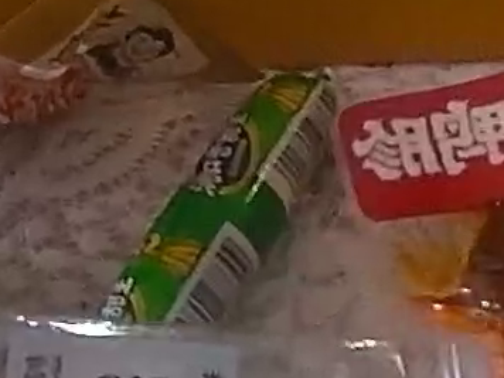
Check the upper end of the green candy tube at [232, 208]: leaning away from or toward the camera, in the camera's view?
away
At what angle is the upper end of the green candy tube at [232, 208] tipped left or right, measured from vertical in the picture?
right by 35°
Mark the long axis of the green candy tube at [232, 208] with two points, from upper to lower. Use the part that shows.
[329, 76] and [139, 342]
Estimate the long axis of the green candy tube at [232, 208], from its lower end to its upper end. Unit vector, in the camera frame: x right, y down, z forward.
x=0.51, y=-0.69, z=0.51
